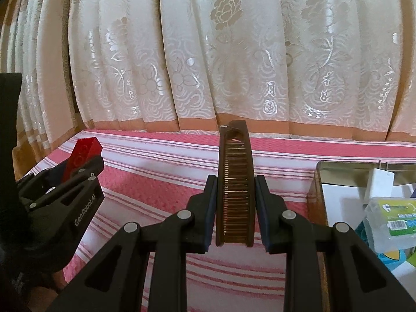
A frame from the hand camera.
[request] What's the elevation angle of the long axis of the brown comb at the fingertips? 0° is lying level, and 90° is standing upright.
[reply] 23 deg.
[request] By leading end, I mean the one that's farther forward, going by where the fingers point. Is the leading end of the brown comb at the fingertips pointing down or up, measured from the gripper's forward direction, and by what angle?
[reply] Up by 34 deg.
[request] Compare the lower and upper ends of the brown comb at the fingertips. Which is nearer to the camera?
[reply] Lower.
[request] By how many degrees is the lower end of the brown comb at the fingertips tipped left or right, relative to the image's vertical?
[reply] Right by 1 deg.
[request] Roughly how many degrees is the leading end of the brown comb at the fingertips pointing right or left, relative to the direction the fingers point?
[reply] Left by 1 deg.
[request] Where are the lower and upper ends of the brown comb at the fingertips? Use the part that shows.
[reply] (236,246) and (235,120)
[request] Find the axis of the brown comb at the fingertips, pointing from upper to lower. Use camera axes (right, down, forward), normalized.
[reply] (-0.08, 0.83, -0.55)
